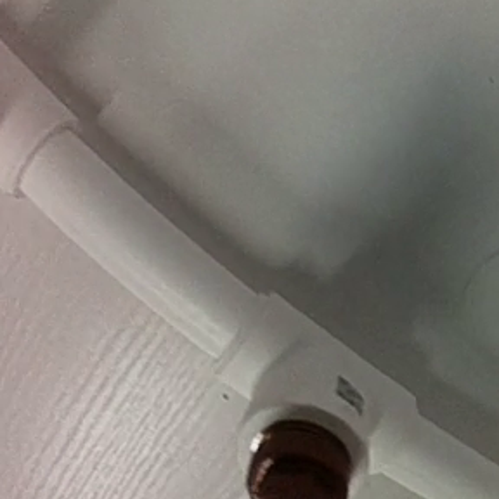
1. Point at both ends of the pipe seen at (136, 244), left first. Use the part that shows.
(38, 148) and (239, 331)
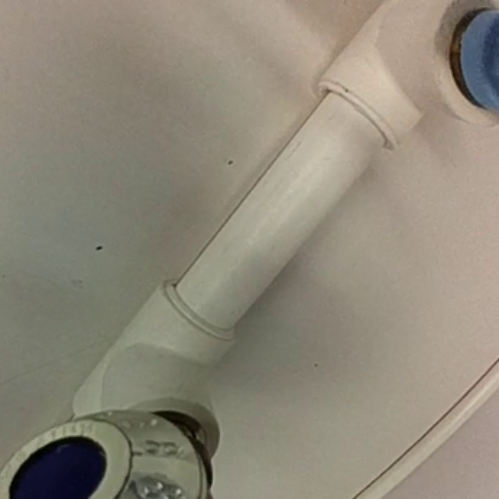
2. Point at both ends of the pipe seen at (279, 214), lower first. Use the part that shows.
(195, 315) and (362, 113)
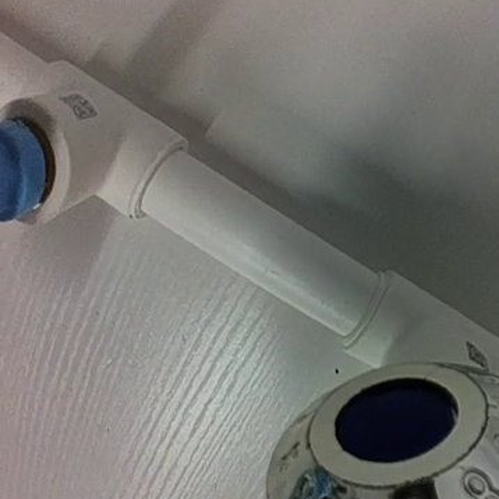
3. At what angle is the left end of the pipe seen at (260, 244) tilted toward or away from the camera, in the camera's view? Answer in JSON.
{"direction": "away", "degrees": 4}
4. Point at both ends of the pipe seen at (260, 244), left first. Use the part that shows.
(153, 175) and (367, 310)
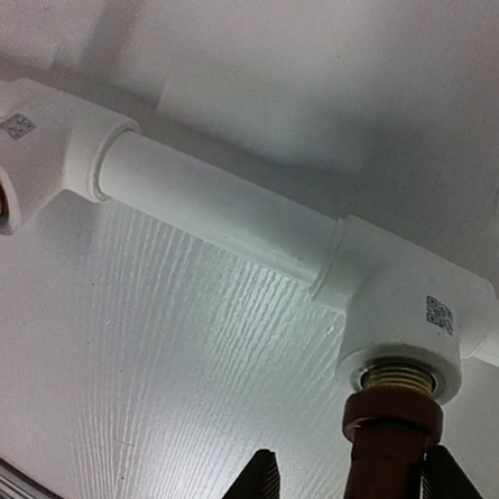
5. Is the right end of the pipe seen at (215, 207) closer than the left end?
yes
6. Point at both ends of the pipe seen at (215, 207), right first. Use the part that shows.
(325, 258) and (104, 156)
